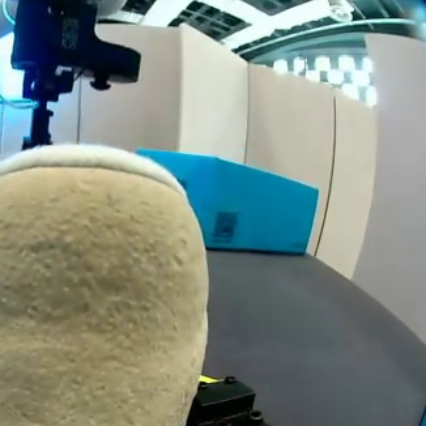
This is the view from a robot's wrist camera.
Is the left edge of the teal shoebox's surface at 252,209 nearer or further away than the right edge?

Nearer.

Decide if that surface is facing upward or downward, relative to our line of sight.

Down.

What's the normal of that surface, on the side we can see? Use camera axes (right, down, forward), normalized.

x=0.55, y=0.25, z=-0.80

